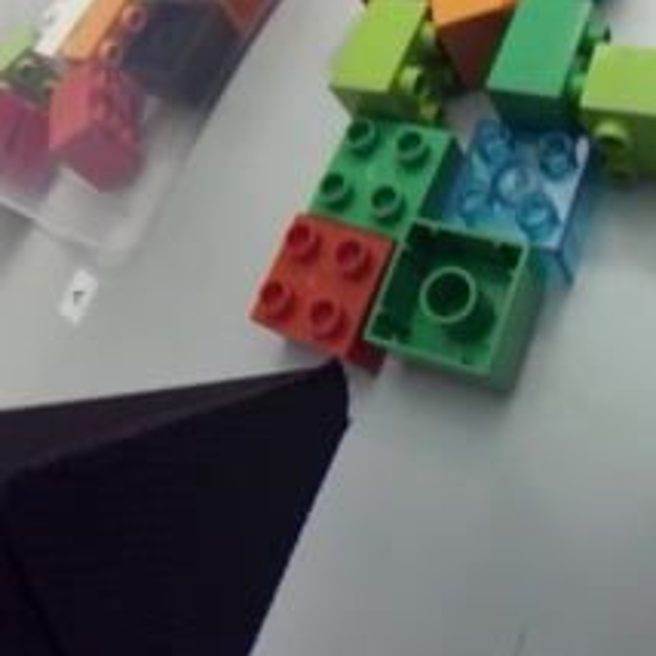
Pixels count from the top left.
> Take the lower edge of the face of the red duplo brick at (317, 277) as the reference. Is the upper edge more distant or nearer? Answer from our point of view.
more distant
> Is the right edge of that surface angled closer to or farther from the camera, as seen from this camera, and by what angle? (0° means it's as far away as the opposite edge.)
closer to the camera by 31°
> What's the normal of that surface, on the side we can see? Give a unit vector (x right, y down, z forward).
(-0.48, -0.27, -0.84)
